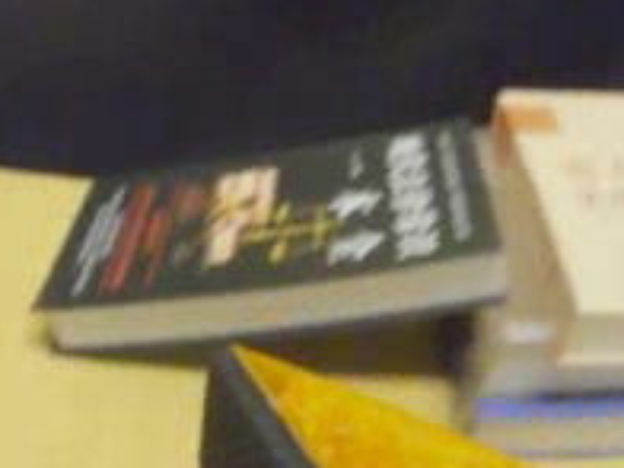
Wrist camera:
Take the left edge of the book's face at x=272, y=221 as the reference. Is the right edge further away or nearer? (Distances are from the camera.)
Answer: Nearer.
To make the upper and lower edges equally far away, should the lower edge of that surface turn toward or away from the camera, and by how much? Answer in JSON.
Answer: {"turn": "away", "degrees": 54}
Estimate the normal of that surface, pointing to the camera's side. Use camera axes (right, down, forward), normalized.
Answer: [-0.23, -0.77, -0.60]
